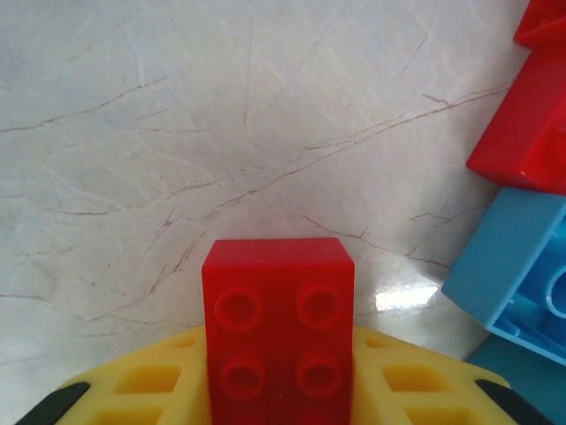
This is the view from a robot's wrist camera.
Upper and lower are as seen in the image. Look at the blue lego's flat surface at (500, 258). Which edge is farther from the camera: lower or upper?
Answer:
Upper
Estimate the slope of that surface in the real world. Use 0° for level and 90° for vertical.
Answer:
89°
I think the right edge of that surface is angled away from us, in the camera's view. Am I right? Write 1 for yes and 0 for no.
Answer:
0
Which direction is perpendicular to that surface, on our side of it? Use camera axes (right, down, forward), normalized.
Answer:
x=-0.90, y=-0.41, z=-0.18
